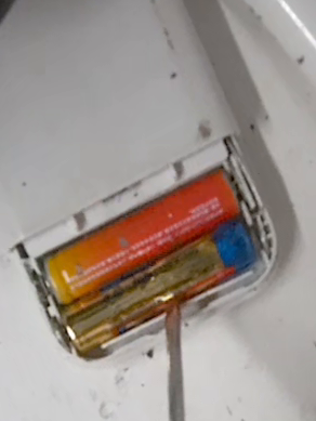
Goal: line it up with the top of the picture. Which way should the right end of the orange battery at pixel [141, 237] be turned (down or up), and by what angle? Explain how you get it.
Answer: Ends: right [232, 187]; left [51, 287]
Result: turn it 29° down
